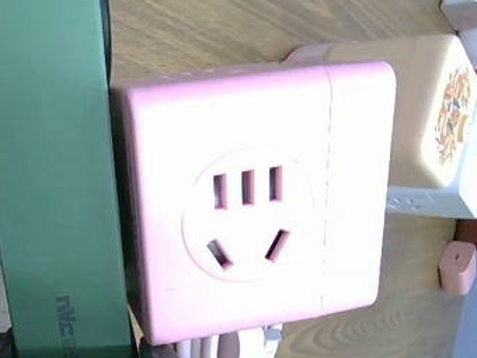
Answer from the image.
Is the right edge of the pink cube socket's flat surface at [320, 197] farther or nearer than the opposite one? farther
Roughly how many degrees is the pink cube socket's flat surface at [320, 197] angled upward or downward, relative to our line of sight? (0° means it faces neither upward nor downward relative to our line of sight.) down by 13°
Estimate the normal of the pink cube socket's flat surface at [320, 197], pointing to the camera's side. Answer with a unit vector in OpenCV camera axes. [0.38, 0.15, -0.91]
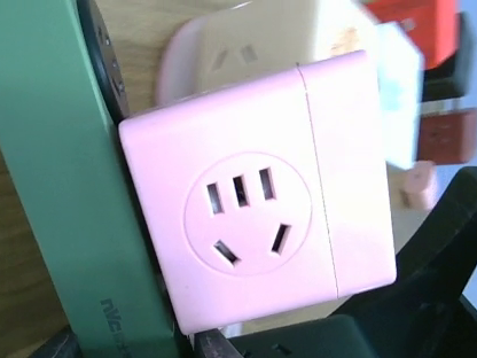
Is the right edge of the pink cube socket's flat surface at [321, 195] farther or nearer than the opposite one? farther
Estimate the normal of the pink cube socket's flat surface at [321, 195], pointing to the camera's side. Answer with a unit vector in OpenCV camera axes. [0.16, 0.17, -0.97]
